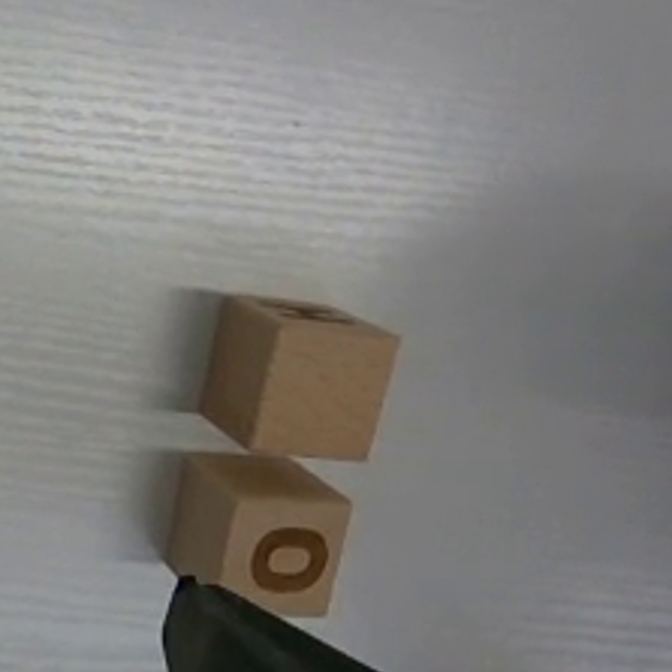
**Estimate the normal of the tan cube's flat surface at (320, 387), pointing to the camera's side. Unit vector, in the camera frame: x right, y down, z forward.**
[0.44, 0.24, -0.86]

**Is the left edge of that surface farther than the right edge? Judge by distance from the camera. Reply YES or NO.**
NO

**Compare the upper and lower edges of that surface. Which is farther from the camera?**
Lower.

